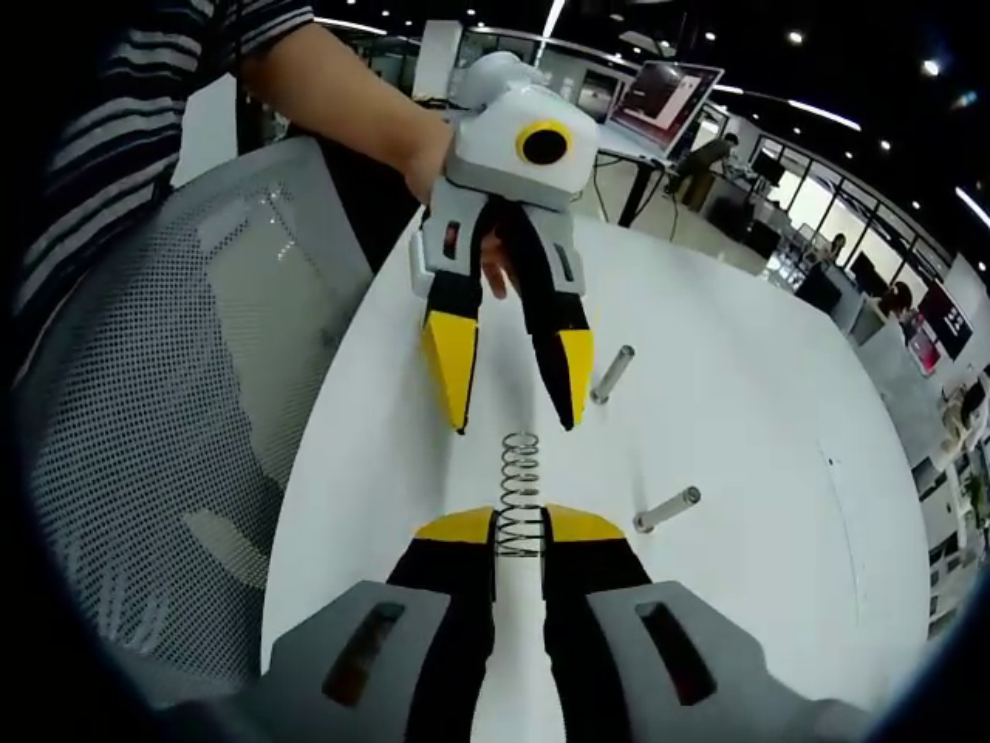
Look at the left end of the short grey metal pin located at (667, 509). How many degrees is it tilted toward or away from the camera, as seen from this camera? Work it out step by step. Ends: left (635, 526); right (699, 491)
Axis, right to left (right, down, forward): [-0.15, 0.63, 0.77]
Result: 51° away
